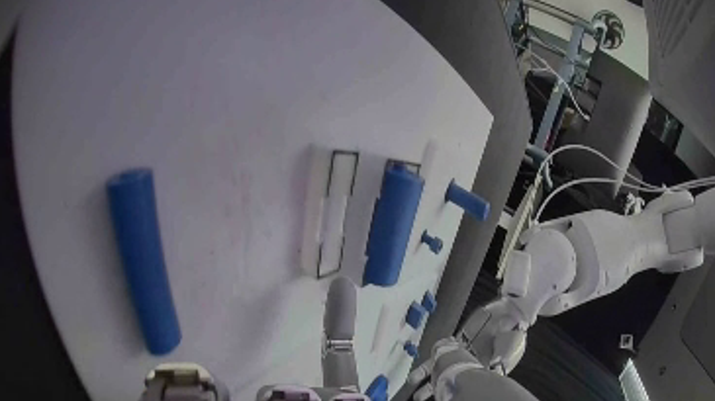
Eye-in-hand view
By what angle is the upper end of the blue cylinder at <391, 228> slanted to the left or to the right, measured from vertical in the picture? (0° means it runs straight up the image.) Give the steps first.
Ends: upper <405, 166>; lower <377, 288>
Result: right by 13°

